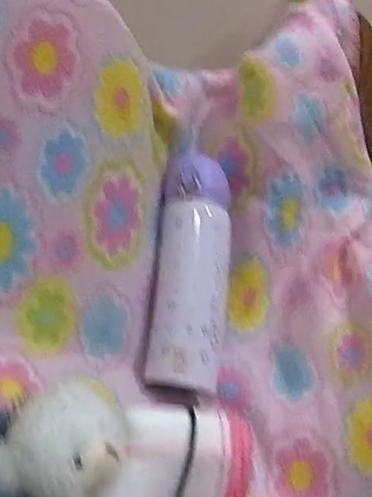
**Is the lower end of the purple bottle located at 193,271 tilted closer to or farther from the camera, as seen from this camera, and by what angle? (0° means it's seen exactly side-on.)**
closer by 19 deg

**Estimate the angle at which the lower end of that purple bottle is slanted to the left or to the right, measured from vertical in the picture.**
left by 4 deg

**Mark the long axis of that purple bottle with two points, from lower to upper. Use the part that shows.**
180,389 and 195,152

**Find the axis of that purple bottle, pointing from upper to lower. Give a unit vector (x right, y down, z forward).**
x=-0.08, y=0.93, z=-0.35

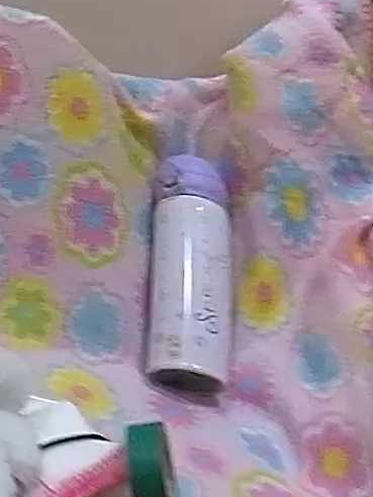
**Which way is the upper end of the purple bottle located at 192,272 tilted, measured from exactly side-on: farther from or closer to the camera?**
farther

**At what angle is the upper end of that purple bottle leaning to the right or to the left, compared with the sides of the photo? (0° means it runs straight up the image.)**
right by 2 deg

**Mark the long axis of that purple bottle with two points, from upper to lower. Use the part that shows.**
191,153 and 185,392

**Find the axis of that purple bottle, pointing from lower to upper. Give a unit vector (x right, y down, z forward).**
x=0.08, y=-0.88, z=0.46

